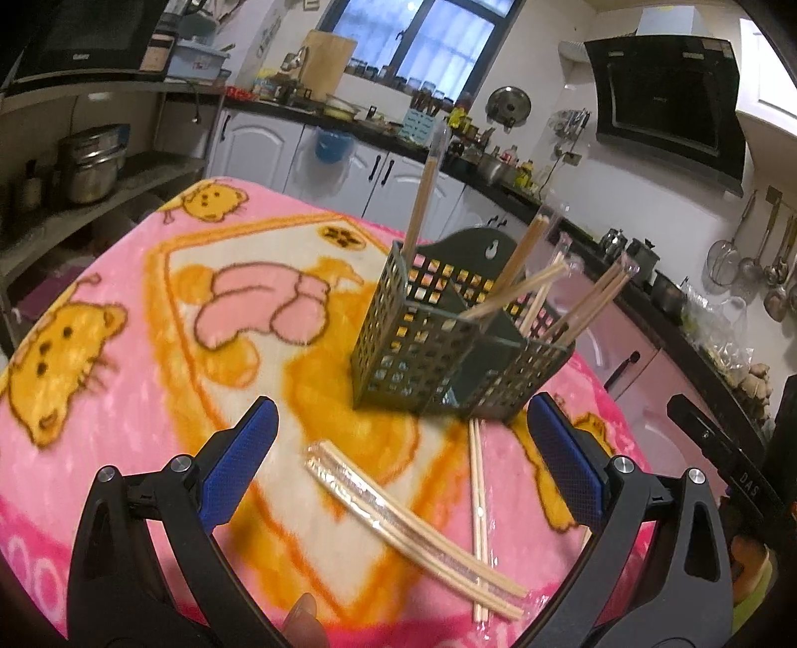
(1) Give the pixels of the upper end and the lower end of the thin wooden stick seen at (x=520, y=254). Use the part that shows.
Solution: (x=543, y=215) and (x=496, y=293)
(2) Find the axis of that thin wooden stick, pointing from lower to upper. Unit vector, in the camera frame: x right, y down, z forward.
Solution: [0.34, -0.71, -0.61]
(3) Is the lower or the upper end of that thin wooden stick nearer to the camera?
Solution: The upper end
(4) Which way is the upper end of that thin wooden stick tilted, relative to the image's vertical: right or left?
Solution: Right
